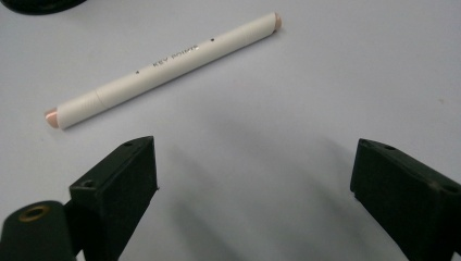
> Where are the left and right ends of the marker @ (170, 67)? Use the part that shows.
(48, 123) and (281, 18)
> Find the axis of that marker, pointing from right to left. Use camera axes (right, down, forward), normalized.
(-0.87, 0.46, -0.19)
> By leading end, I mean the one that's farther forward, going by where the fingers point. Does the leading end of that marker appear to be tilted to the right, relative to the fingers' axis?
yes
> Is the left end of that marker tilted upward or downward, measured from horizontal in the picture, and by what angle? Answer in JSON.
{"direction": "down", "degrees": 24}
